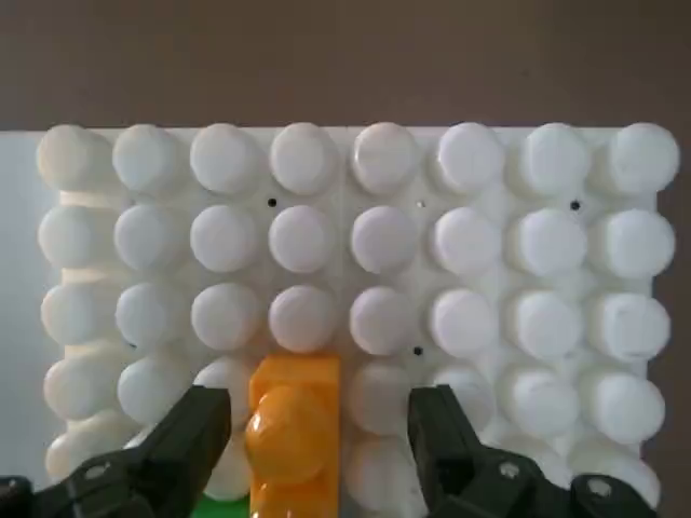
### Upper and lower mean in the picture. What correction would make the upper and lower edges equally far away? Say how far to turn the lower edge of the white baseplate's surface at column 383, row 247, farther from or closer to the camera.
Turn it 1 degree closer to the camera.

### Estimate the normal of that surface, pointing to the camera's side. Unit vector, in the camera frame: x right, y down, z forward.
x=-0.07, y=0.05, z=-1.00

